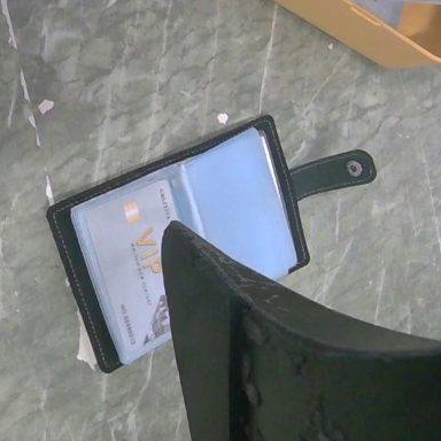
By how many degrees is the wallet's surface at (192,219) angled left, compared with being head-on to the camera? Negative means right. -34
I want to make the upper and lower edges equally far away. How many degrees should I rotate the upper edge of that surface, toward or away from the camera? Turn it 10 degrees away from the camera
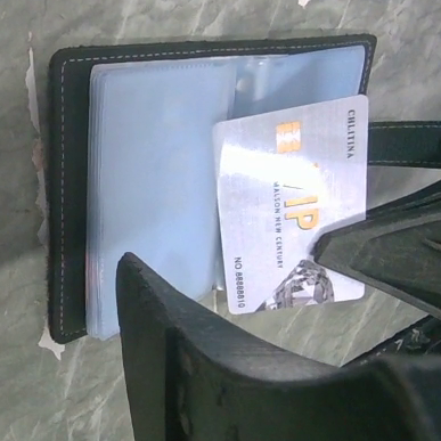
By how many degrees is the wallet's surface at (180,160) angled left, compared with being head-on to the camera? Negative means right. -43
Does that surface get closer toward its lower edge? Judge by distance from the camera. No
